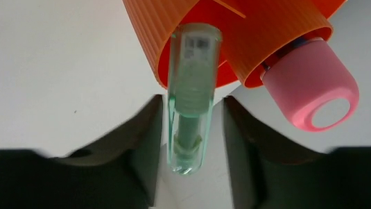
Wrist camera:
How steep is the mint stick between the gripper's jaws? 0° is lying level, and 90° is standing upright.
39 degrees
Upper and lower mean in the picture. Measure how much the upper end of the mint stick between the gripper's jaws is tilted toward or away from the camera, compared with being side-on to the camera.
26 degrees toward the camera
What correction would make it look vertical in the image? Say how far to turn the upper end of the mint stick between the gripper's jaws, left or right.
turn it 5 degrees left
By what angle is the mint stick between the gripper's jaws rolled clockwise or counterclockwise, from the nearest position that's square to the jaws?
6 degrees clockwise
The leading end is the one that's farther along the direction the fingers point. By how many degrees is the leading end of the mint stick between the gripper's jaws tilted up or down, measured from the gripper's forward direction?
57 degrees up
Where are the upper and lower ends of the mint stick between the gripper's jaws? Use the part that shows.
column 196, row 23 and column 184, row 174
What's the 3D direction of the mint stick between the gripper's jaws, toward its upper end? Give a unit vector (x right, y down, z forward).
[0.07, -0.90, -0.43]
